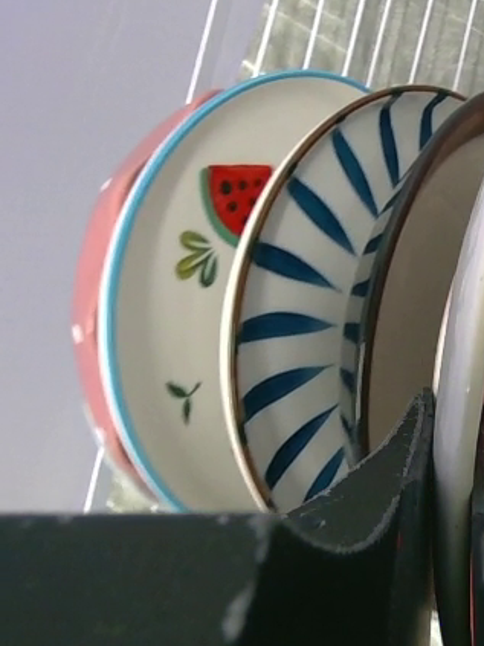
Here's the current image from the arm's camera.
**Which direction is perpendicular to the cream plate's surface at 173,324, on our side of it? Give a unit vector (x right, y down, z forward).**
(0.50, 0.12, -0.86)

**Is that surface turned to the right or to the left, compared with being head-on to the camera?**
To the right

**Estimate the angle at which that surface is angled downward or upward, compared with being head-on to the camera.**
Downward by 7 degrees

